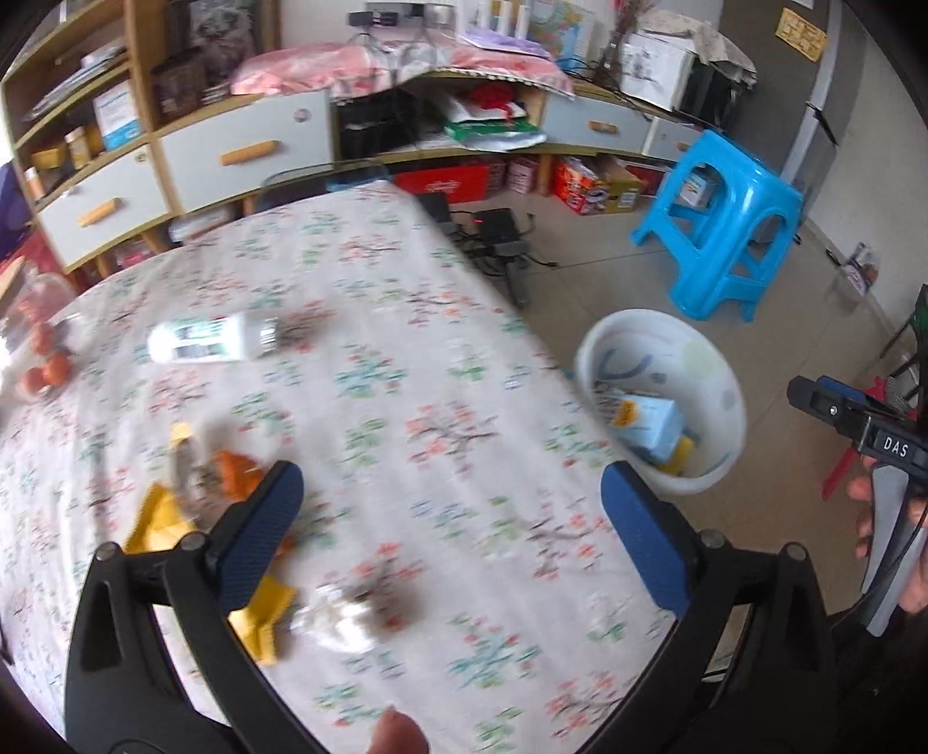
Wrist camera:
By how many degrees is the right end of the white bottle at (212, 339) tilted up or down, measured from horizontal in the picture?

Up by 4°

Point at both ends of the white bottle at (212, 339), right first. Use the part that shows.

(278, 335) and (148, 344)

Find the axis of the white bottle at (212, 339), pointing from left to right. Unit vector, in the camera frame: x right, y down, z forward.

[0.98, -0.04, 0.18]

